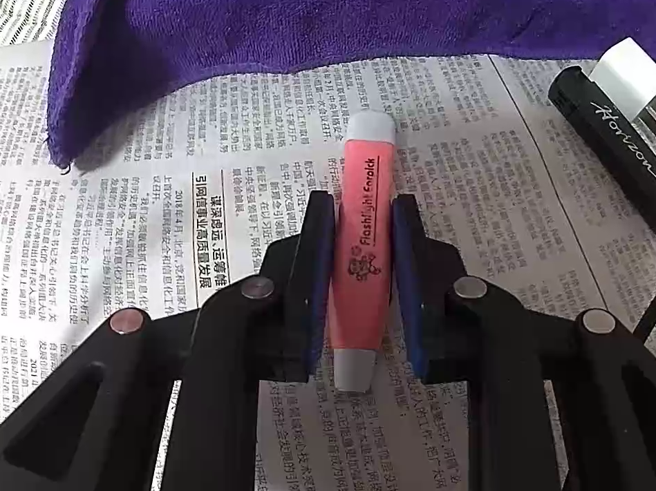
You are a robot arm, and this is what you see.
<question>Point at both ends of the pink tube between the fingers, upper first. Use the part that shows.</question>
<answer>(369, 111) and (355, 391)</answer>
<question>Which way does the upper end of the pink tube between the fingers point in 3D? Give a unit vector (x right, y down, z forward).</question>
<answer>x=0.08, y=-0.98, z=0.20</answer>
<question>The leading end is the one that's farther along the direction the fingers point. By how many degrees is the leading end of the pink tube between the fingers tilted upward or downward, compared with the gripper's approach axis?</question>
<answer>Up by 43 degrees</answer>
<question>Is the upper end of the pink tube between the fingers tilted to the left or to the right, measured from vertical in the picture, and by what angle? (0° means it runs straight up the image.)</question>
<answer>Right by 3 degrees</answer>
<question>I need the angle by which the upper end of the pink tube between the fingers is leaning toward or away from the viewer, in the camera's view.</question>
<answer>Away by 12 degrees</answer>
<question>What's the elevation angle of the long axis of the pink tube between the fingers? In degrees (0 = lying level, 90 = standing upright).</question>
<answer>9 degrees</answer>
